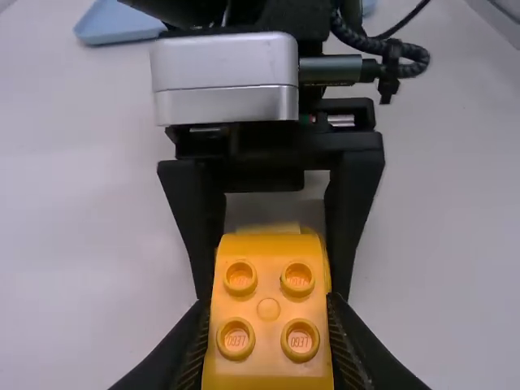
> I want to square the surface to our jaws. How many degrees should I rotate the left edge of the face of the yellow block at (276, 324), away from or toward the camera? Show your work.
Normal (right, down, forward): x=-0.03, y=-0.63, z=-0.78
Line between the fingertips: x=1.00, y=-0.01, z=-0.03
Result: 0°
